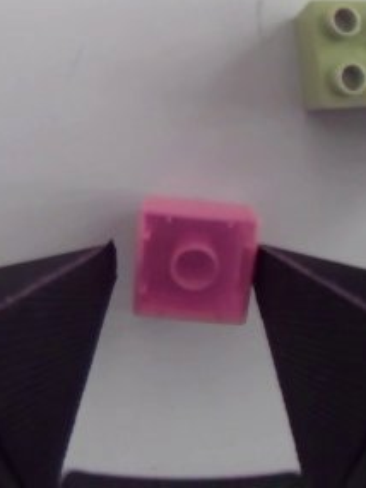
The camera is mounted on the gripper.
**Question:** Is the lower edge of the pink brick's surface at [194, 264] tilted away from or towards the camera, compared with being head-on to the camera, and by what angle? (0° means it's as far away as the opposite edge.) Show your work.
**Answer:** Normal (right, down, forward): [-0.01, 0.30, -0.95]
Result: away from the camera by 20 degrees

